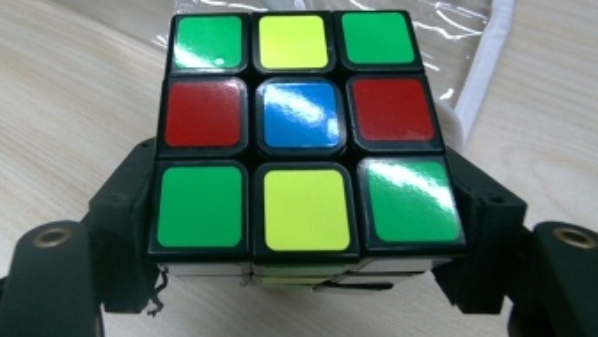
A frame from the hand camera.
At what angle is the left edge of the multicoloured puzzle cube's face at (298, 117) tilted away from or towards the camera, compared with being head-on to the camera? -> towards by 6°
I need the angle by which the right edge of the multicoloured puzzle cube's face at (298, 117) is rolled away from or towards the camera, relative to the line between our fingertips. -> towards by 1°
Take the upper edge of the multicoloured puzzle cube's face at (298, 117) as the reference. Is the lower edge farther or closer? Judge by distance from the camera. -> closer
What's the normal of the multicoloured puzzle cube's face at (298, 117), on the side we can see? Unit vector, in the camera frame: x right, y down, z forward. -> x=0.09, y=-0.35, z=-0.93
